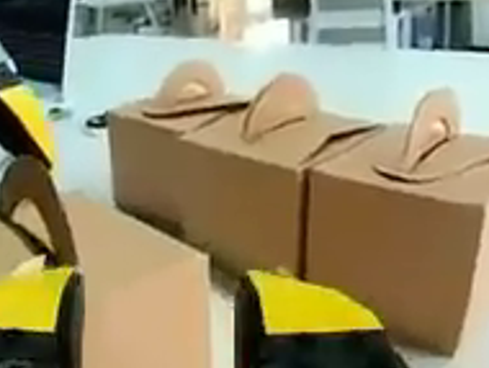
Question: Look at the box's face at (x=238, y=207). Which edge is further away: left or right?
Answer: Left

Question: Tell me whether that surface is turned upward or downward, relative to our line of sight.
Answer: Down

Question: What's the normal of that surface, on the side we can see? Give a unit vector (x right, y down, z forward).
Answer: (-0.69, 0.29, -0.67)

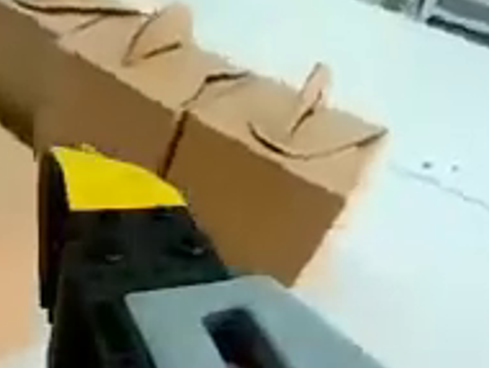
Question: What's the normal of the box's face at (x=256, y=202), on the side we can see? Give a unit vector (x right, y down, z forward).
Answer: (-0.42, 0.36, -0.83)

